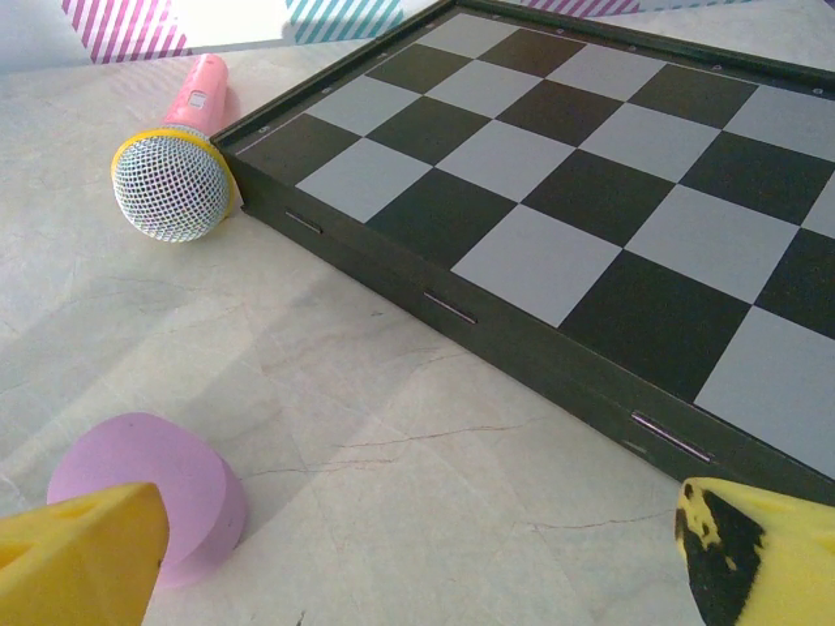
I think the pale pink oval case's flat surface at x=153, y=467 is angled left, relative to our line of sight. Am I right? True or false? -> True.
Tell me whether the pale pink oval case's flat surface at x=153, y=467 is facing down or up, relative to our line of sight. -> Up.
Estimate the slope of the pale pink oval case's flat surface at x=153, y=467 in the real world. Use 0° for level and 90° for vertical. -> 2°.
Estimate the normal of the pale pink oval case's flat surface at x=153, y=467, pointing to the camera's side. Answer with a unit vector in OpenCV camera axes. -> (-0.10, -0.60, -0.79)
